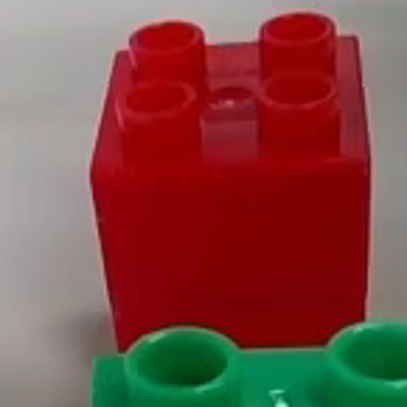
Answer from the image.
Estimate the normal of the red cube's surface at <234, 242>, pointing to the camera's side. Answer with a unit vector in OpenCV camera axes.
(-0.02, 0.51, -0.86)
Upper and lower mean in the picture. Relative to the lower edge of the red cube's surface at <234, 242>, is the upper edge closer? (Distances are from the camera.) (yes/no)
Yes.
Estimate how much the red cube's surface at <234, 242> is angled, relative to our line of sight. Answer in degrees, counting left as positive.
0
